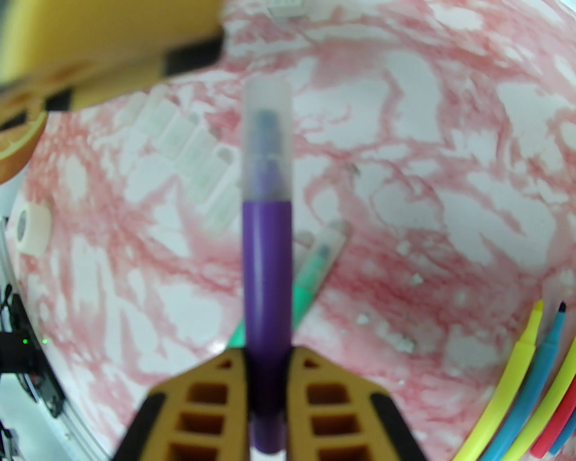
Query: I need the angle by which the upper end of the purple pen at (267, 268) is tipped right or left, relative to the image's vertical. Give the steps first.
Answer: Ends: upper (265, 76); lower (269, 453)
Result: 1 degree left
